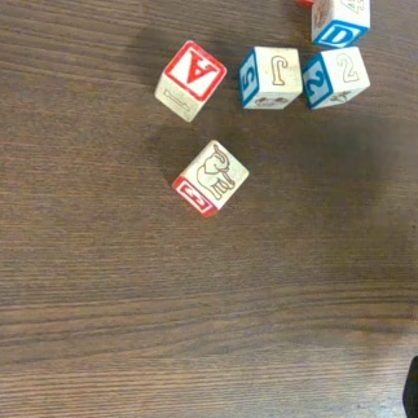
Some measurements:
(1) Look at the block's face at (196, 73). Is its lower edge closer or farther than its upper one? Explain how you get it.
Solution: Normal (right, down, forward): x=0.27, y=-0.14, z=-0.95
Result: Closer.
